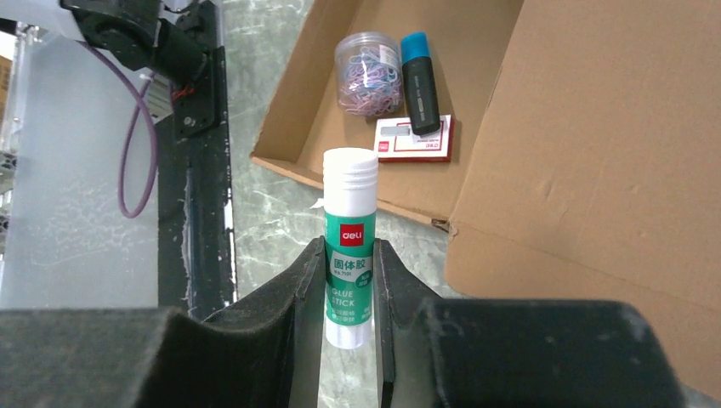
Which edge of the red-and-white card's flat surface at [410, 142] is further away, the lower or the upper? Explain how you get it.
Normal (right, down, forward): (-0.44, -0.20, -0.88)
Result: the upper edge
